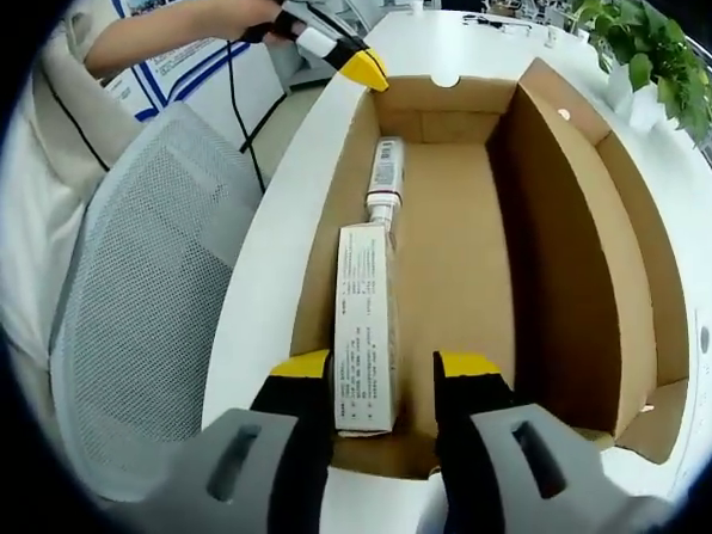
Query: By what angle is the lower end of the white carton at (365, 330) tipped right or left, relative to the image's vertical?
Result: 0 deg
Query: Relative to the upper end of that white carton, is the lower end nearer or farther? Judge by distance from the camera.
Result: nearer
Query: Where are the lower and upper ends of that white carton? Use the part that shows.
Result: (366, 435) and (366, 223)
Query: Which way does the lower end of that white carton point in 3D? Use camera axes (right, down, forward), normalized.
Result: [-0.03, 0.91, -0.42]
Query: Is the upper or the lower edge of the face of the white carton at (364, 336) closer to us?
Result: lower
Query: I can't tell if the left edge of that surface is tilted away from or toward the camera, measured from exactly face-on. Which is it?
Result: away
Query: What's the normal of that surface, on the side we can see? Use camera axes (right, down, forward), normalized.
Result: [-0.19, -0.42, -0.89]
